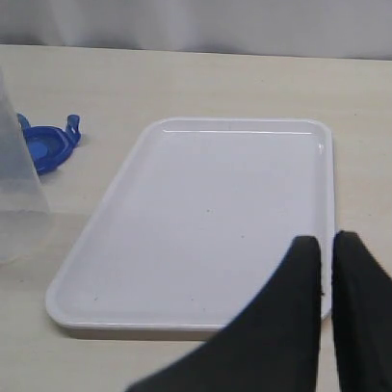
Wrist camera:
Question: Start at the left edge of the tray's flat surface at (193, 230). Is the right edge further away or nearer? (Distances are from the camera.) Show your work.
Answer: Normal (right, down, forward): (-0.13, -0.78, -0.62)
Result: Nearer

